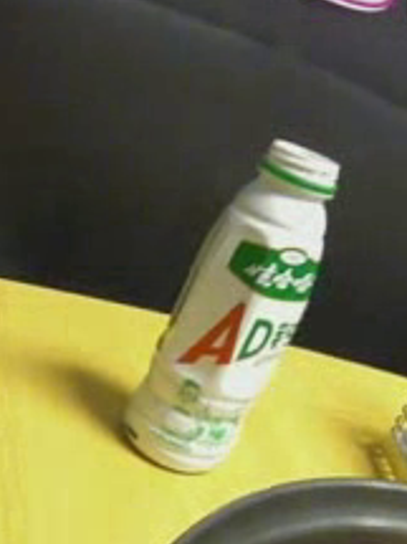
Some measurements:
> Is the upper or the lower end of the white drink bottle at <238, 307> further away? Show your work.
Ends: upper <306, 148>; lower <161, 464>
Axis, lower to upper (right, down, forward): (0.36, -0.91, -0.19)
Result: Lower.
